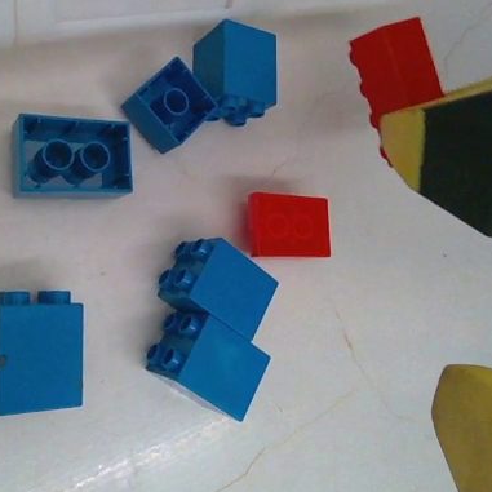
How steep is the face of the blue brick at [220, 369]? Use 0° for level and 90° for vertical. 1°
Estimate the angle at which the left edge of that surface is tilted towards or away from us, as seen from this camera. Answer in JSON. {"direction": "towards", "degrees": 32}
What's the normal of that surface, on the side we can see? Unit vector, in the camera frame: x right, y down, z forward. x=0.57, y=-0.06, z=-0.82
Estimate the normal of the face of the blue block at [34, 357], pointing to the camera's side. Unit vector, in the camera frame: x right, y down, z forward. x=0.57, y=-0.08, z=-0.82
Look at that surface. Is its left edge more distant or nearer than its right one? nearer
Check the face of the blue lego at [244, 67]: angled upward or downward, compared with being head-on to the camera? up
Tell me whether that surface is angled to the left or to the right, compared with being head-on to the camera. right
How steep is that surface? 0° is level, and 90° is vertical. 0°
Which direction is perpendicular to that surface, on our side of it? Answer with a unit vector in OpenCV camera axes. x=0.58, y=-0.07, z=-0.81
